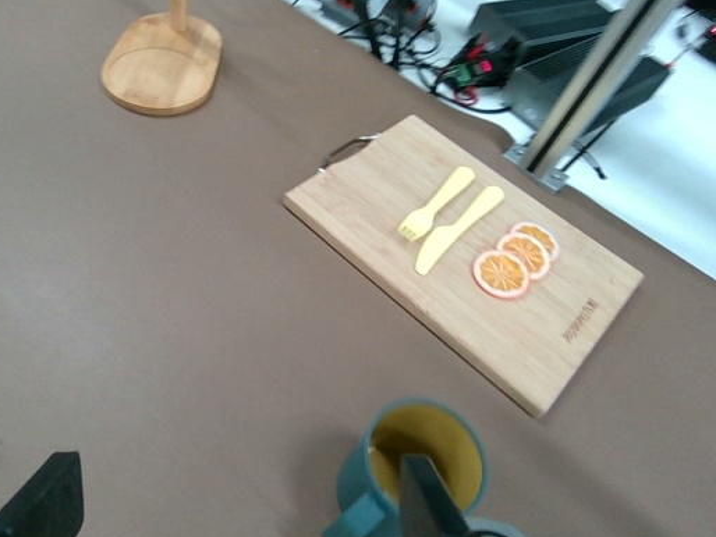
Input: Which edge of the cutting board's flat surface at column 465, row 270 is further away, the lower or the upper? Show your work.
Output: Normal (right, down, forward): (0.25, -0.58, -0.77)
Result: the upper edge
